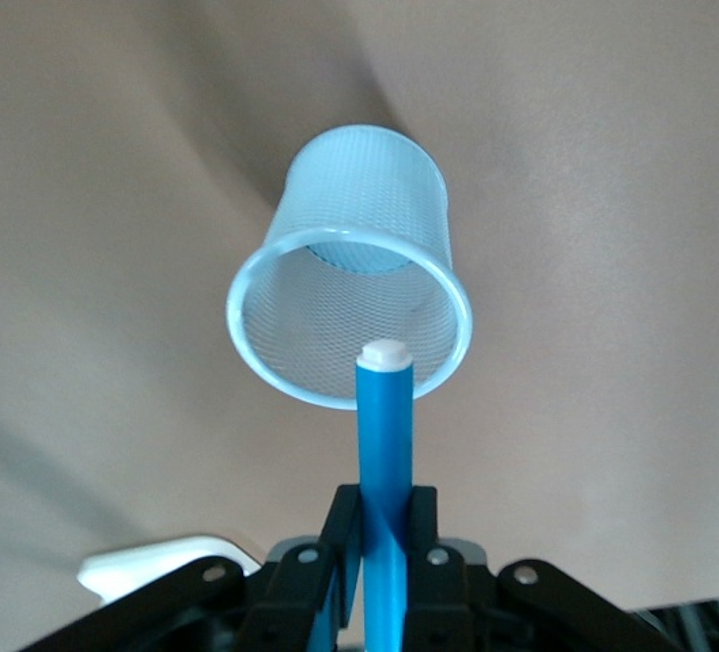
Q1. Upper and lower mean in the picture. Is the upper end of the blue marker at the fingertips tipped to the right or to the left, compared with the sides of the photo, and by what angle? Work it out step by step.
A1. Ends: upper (x=383, y=340); lower (x=384, y=651)
Result: 0°

